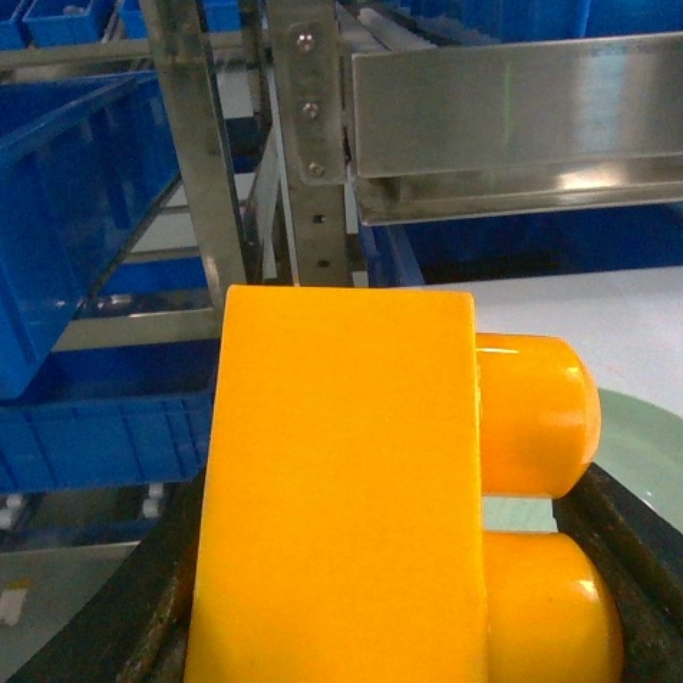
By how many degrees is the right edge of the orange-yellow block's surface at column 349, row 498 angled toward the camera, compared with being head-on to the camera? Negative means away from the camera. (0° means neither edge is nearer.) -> -1
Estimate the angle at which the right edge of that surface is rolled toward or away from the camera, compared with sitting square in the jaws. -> 1° away from the camera
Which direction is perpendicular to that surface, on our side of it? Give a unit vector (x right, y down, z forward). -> x=0.01, y=-0.35, z=-0.94
